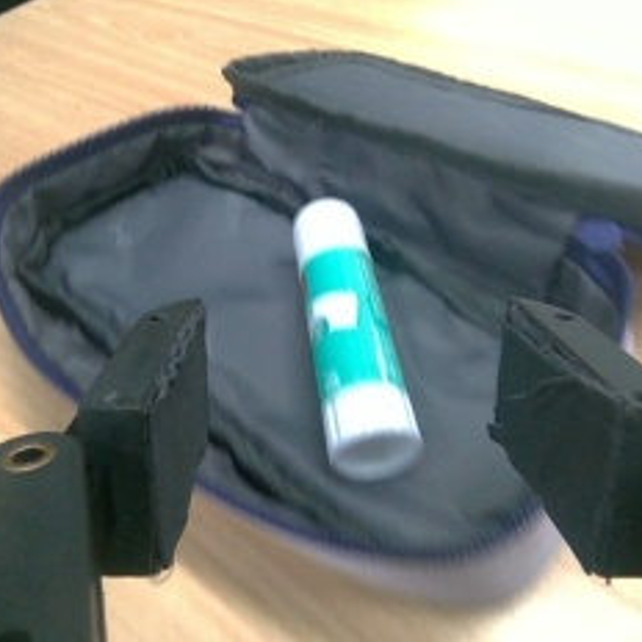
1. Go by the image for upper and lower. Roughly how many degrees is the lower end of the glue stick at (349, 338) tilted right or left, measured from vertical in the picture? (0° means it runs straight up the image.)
12° right
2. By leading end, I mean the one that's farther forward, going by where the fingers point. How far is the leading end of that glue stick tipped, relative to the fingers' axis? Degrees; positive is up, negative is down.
30
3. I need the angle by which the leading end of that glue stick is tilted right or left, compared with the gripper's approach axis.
8° left
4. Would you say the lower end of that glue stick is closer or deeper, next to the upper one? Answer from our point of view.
Closer
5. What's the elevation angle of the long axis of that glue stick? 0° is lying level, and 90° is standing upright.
0°
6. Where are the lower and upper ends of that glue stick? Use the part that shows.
(380, 480) and (319, 199)
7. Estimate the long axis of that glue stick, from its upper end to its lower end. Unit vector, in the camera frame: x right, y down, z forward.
[0.13, 0.75, -0.65]
